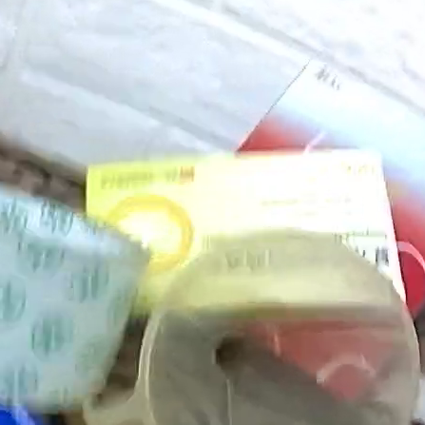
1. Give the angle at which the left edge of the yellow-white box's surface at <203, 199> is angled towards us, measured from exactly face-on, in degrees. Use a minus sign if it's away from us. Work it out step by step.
Normal (right, down, forward): [-0.07, -0.56, -0.83]
Result: -6
